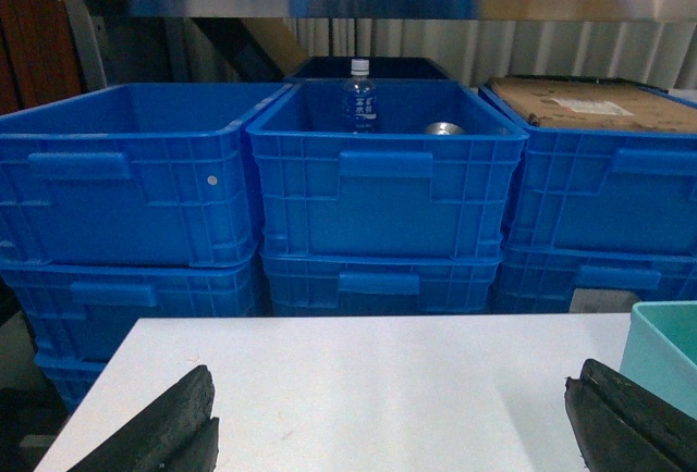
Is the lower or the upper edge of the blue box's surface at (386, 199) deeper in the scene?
The lower edge.
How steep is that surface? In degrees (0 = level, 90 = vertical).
87°.
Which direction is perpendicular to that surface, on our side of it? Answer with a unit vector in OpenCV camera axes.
[-0.04, 0.48, -0.88]
